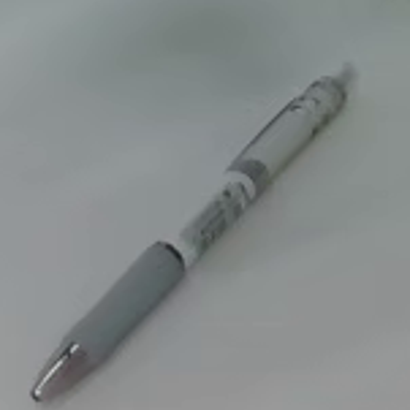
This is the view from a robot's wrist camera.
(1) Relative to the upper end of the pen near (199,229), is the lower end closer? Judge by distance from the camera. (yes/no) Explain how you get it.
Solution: Ends: lower (37,401); upper (353,67)
Axis, upper to lower (right, down, forward): (-0.58, 0.59, -0.56)
Result: yes
